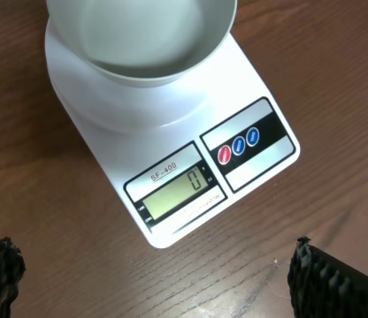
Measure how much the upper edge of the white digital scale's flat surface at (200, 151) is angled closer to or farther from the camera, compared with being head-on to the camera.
Farther by 5°
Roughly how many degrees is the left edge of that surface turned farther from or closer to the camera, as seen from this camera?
Closer by 15°
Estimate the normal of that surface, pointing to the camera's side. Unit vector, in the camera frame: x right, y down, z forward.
(0.21, -0.05, -0.98)
